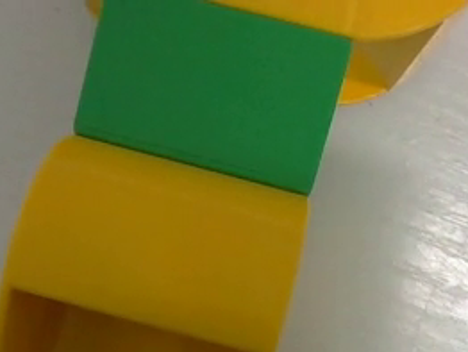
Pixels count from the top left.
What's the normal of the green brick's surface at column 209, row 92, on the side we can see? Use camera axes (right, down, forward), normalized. [-0.01, -0.21, -0.98]
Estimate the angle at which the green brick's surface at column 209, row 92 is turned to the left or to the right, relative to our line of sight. 3 deg left.
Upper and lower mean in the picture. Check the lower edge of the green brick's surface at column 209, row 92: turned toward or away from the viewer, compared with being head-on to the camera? Toward.
